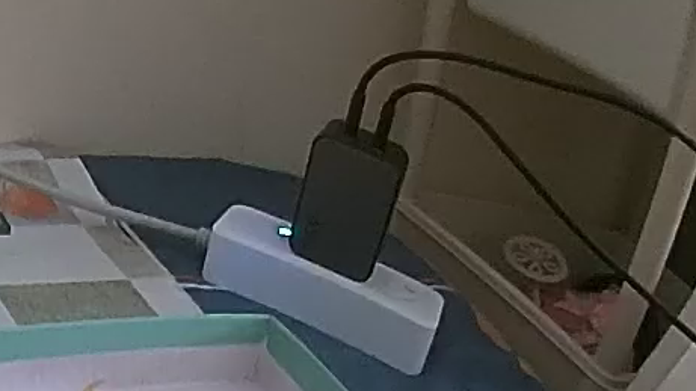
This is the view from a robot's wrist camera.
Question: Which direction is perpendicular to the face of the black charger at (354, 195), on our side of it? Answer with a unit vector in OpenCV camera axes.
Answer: x=-0.19, y=0.29, z=-0.94

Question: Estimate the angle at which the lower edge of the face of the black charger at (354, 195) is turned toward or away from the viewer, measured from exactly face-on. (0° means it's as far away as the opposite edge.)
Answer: Away by 17 deg.

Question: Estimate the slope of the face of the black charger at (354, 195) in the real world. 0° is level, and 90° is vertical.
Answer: 88 deg.

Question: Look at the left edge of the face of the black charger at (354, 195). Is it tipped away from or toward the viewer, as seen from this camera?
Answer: Away.

